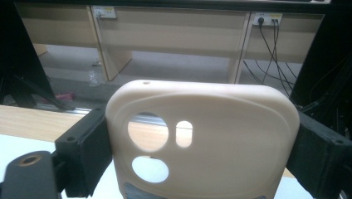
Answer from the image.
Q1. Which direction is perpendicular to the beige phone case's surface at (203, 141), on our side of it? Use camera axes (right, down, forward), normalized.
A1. [-0.11, 0.31, -0.94]

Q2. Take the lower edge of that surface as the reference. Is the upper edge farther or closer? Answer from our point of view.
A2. closer

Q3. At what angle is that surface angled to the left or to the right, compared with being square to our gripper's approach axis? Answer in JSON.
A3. {"direction": "left", "degrees": 7}

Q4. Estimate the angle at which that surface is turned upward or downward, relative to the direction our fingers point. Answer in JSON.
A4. {"direction": "down", "degrees": 1}

